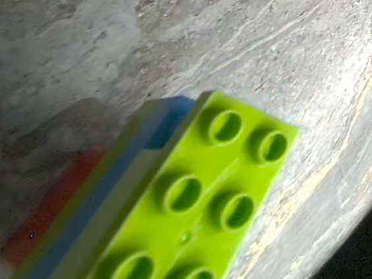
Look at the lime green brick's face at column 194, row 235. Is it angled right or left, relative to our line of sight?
Right
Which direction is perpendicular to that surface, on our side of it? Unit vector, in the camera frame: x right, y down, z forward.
[0.28, 0.05, -0.96]
